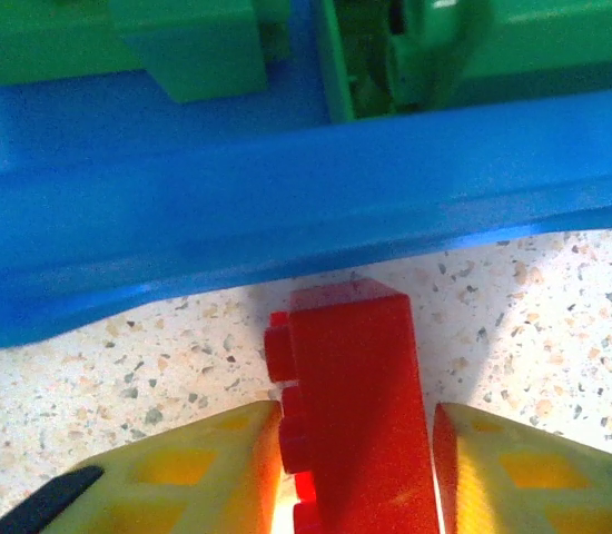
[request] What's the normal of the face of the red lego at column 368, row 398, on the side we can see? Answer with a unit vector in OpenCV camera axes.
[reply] (-0.06, 0.10, -0.99)
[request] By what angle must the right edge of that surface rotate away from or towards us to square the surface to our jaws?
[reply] Turn it 4 degrees towards us
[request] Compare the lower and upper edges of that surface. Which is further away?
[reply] Lower
